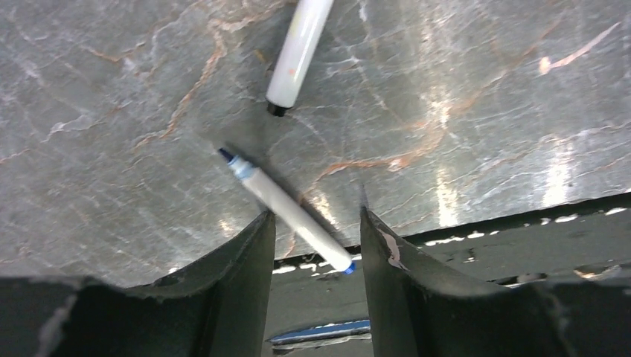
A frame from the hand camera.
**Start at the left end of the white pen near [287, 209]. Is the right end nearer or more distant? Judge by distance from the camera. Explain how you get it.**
Ends: right [353, 271]; left [220, 148]
Axis, left to right (right, down, forward): x=0.63, y=0.66, z=0.40
Result: More distant

